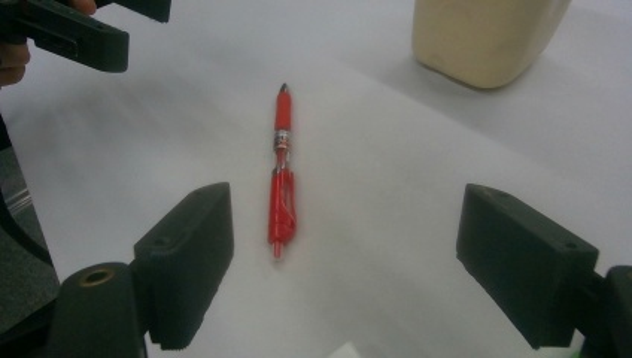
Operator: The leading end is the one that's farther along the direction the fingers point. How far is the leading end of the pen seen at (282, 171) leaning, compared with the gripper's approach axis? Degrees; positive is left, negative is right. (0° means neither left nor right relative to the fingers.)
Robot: 4
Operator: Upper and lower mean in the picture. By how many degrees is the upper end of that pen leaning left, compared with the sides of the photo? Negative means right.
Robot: 0
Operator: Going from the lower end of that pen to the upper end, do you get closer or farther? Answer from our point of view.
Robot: Farther.
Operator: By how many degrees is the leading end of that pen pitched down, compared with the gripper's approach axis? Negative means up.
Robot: -37
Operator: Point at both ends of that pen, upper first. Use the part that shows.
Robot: (282, 84) and (282, 258)
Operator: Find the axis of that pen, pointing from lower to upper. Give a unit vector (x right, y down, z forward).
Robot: x=-0.06, y=-0.82, z=0.58
